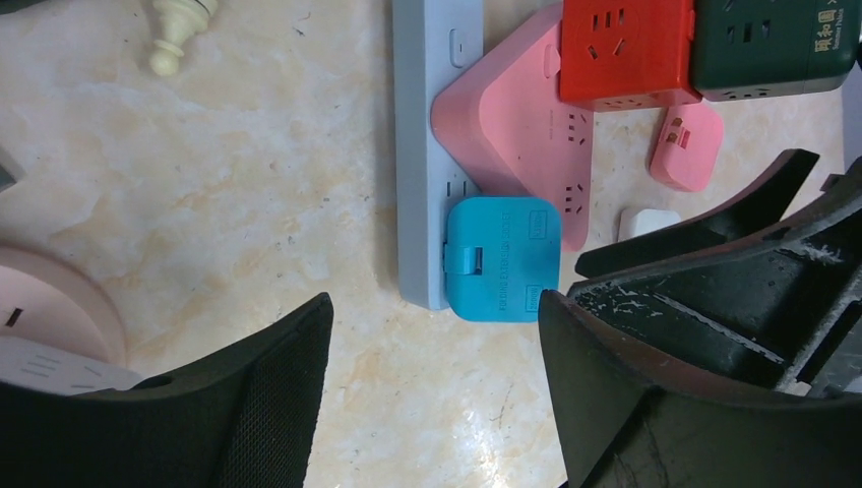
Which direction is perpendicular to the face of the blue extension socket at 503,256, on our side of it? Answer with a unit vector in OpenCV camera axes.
(-0.04, 0.16, -0.99)

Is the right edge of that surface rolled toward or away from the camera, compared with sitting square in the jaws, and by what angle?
1 deg toward

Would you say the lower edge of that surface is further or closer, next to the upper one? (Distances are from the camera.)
further

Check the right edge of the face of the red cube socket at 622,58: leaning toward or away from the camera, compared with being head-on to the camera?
toward

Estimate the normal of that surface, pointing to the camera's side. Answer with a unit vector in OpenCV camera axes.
(-0.64, 0.12, -0.76)

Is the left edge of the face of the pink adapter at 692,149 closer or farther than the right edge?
closer

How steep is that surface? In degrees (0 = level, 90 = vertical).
1 deg

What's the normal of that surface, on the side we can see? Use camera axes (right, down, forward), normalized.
(0.41, 0.12, -0.90)

